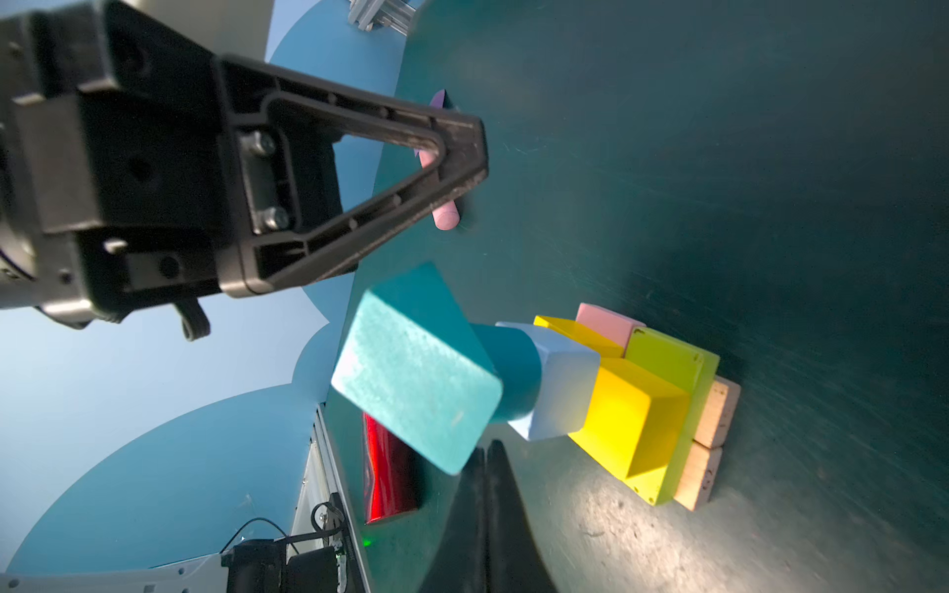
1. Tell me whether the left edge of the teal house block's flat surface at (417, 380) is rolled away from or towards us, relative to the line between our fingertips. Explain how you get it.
Normal (right, down, forward): [-0.24, 0.17, -0.95]
Line between the fingertips: [1.00, 0.00, 0.00]
Result: away from us
